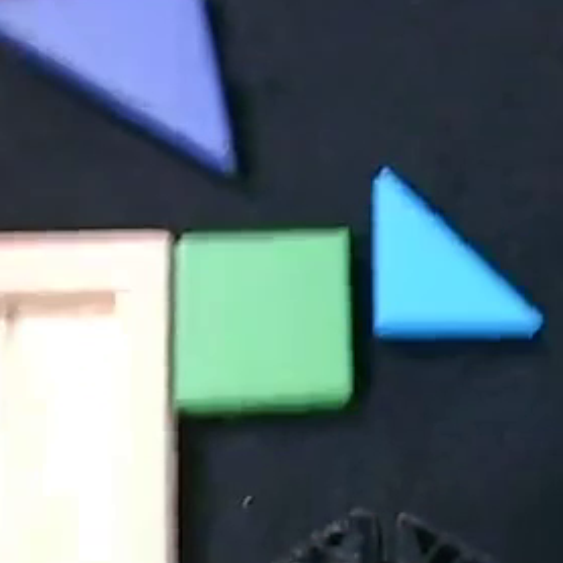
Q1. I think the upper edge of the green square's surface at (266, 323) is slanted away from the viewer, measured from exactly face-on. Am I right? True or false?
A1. True

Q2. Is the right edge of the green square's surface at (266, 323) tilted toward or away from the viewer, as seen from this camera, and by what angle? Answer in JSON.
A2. {"direction": "toward", "degrees": 7}

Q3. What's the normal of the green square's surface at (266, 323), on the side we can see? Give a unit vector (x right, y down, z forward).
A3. x=-0.09, y=-0.35, z=-0.93

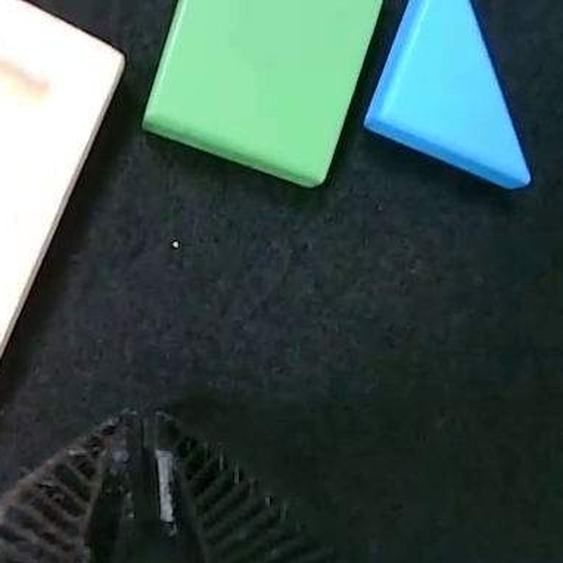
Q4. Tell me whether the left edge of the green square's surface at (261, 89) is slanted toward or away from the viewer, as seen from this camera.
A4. Toward

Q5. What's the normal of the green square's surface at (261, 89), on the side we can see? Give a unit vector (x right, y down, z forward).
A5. x=0.27, y=0.03, z=-0.96

